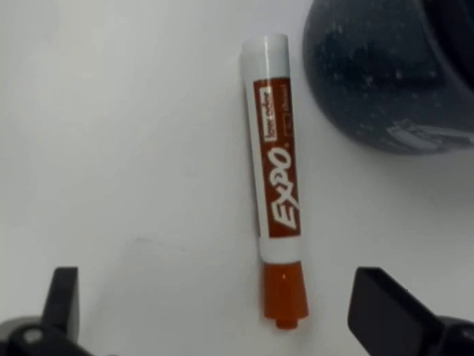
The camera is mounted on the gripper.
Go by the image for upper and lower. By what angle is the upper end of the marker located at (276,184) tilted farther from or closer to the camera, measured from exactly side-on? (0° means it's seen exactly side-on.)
Closer by 1 deg.

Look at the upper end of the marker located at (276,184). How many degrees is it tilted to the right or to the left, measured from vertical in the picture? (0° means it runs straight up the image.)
Left by 4 deg.

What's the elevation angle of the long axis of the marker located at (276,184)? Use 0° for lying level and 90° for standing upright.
0 deg.

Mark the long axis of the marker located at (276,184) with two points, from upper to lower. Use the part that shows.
(265,35) and (287,328)

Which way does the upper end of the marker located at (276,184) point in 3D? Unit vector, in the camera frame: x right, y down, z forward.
[-0.09, -1.00, 0.00]

